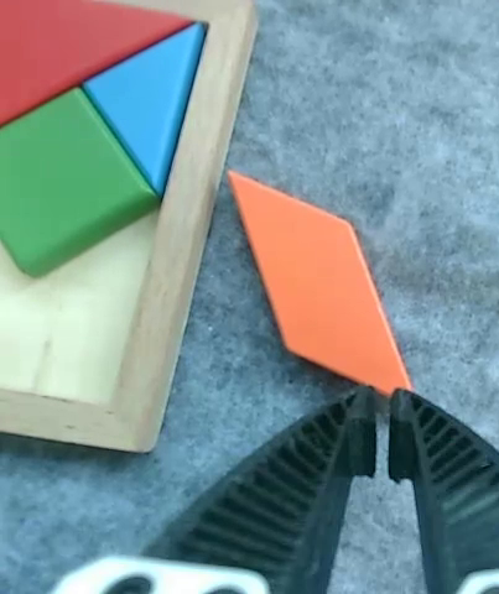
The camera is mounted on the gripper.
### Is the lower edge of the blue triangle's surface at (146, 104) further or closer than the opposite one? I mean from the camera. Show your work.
Normal (right, down, forward): (-0.18, -0.21, -0.96)
Result: Closer

